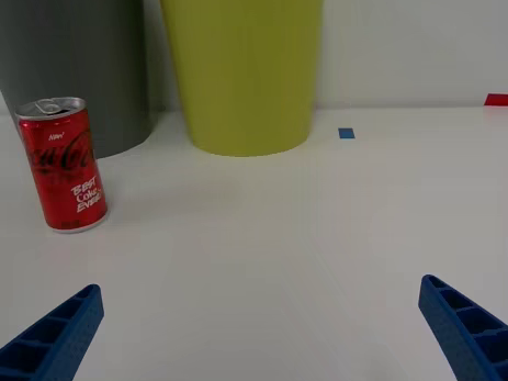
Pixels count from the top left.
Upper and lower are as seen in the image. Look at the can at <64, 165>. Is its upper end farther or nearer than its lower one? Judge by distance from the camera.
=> Nearer
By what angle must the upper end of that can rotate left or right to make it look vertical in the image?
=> Turn it 14 degrees right
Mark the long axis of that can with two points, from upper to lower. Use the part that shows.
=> <48, 98> and <79, 230>
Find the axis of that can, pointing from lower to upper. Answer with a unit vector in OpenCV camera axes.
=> [-0.03, -0.88, -0.47]
